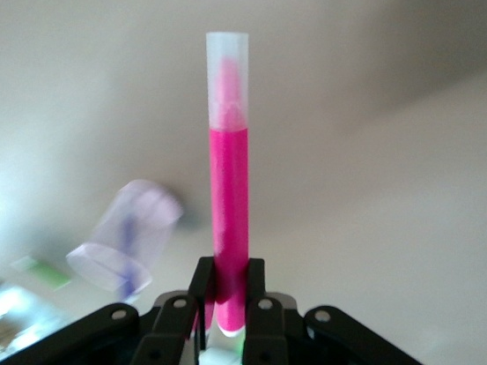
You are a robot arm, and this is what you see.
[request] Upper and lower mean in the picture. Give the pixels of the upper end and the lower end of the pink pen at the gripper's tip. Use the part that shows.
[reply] column 227, row 33 and column 232, row 336
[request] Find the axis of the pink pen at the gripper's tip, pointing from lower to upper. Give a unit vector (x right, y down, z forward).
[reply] [-0.01, -0.93, -0.37]
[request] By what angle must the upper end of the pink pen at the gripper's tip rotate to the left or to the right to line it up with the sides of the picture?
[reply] Turn it to the right by 1°.
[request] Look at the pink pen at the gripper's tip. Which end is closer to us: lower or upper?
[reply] The upper end.
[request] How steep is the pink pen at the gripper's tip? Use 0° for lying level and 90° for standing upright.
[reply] 28°.
